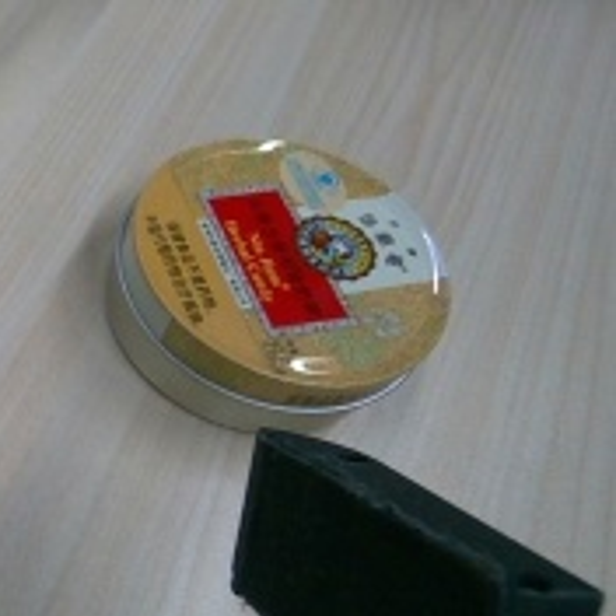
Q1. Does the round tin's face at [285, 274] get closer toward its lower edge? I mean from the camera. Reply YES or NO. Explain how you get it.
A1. Normal (right, down, forward): x=0.46, y=-0.55, z=-0.70
Result: YES

